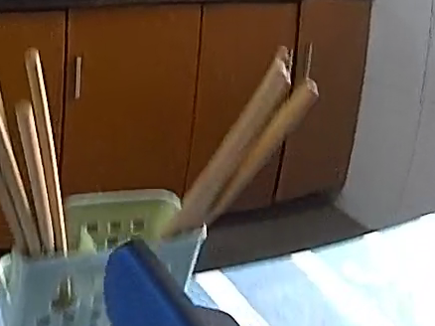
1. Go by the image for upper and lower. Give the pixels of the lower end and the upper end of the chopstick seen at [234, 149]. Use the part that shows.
[169, 241] and [292, 52]
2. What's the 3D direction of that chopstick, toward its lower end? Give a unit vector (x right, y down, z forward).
(-0.52, 0.74, 0.43)
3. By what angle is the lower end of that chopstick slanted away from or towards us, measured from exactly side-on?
away from us by 24 deg
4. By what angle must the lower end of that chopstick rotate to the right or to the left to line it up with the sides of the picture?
turn it to the right by 33 deg
